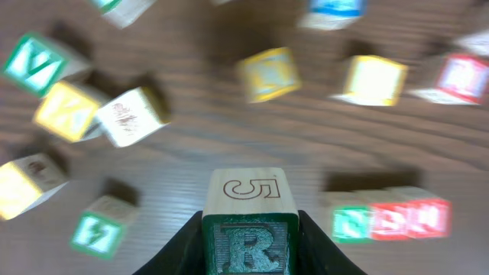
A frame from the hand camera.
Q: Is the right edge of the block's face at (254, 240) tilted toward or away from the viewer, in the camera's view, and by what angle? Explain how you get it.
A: Normal (right, down, forward): x=0.00, y=0.19, z=-0.98
Result: Away from the viewer by 2°.
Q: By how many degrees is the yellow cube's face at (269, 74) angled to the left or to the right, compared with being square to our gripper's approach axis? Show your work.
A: Normal (right, down, forward): x=0.06, y=0.14, z=-0.99
Fingers: x=0.01, y=-0.44, z=0.90
Result: To the right by 4°.
